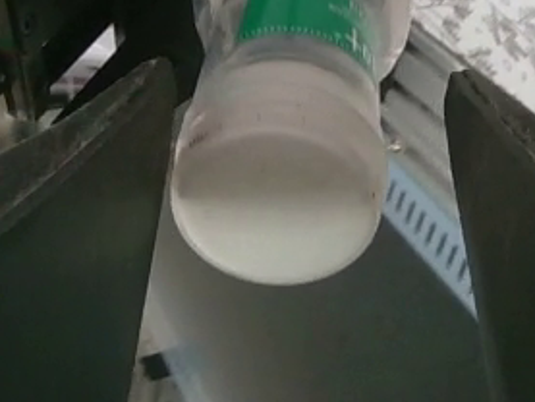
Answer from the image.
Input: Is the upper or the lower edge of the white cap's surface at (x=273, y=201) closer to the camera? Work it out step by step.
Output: Normal (right, down, forward): x=-0.12, y=0.64, z=-0.76
Result: The upper edge.
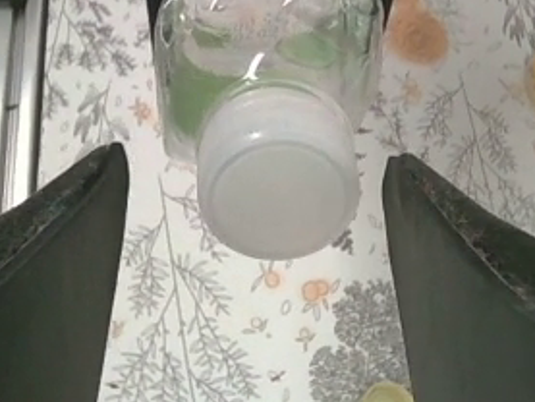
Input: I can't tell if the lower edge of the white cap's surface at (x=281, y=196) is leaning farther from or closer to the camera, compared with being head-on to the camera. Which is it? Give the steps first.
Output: Normal (right, down, forward): x=0.10, y=0.60, z=-0.80
Result: Farther from the camera.
